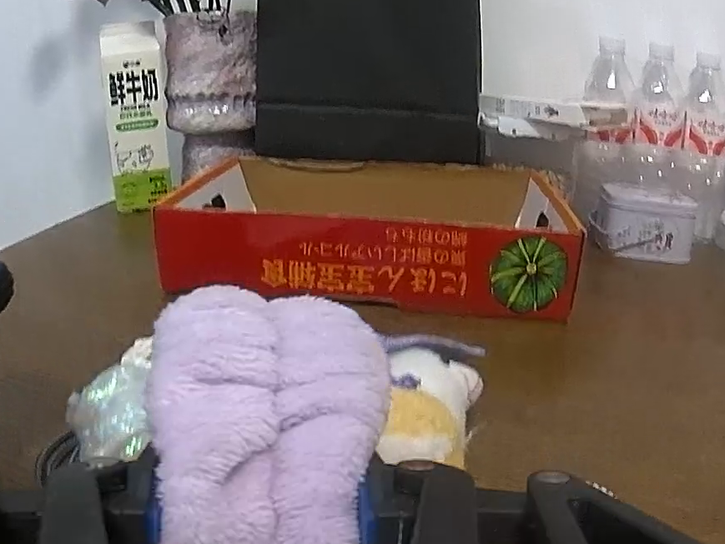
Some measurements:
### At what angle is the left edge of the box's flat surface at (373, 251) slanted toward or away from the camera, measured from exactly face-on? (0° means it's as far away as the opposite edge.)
5° away

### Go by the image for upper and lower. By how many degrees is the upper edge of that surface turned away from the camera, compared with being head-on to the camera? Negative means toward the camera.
-22

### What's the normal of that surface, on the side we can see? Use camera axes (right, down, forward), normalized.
x=-0.10, y=0.40, z=-0.91

